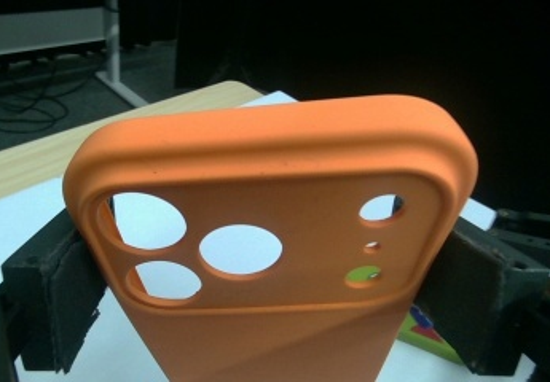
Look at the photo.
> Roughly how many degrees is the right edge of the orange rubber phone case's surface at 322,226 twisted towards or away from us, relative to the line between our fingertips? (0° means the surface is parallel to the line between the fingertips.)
3 degrees towards
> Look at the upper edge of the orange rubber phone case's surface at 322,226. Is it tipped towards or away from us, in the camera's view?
Towards
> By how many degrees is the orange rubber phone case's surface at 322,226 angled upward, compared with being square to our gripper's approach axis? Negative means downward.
-21
